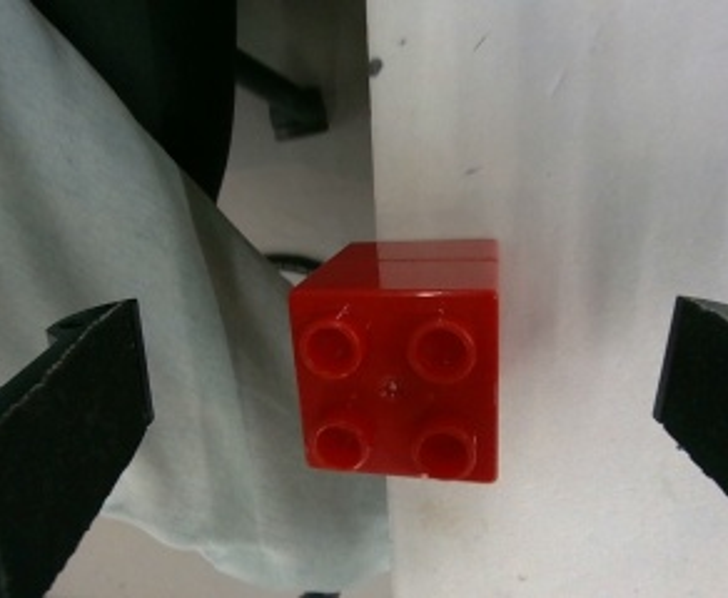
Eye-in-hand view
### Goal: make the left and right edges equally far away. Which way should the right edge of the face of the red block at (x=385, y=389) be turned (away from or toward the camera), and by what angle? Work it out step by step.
Normal (right, down, forward): [-0.19, 0.24, -0.95]
Result: turn it 10° away from the camera

